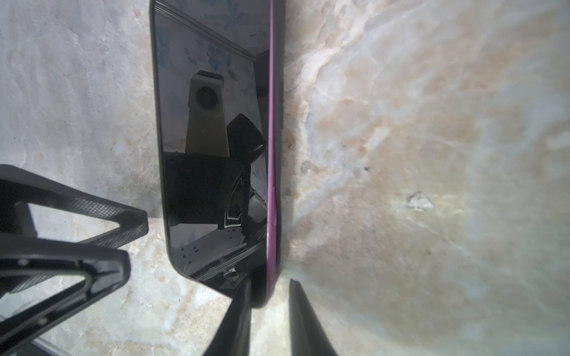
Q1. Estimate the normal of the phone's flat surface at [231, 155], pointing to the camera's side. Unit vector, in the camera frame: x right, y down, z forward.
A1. [-0.21, 0.14, -0.97]

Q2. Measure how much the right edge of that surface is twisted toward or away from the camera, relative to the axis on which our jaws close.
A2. 17° toward.

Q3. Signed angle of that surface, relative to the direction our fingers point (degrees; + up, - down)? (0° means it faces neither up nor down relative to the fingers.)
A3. 18

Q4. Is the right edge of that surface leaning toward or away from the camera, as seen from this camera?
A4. Toward.

